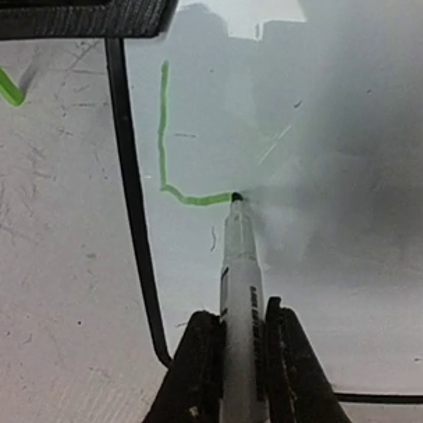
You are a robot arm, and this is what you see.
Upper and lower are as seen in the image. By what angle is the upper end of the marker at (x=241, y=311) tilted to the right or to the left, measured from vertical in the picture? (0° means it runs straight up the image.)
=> 1 degree left.
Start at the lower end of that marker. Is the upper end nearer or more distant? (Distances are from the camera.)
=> More distant.
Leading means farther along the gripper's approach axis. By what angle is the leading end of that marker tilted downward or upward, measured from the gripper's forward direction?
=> 14 degrees down.
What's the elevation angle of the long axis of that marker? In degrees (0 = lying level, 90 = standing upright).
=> 42 degrees.
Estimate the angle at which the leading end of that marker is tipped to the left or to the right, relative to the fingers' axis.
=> 1 degree left.
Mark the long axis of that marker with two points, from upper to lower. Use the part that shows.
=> (x=239, y=199) and (x=244, y=422)
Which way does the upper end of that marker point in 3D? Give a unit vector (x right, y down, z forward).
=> [0.05, -0.45, 0.89]
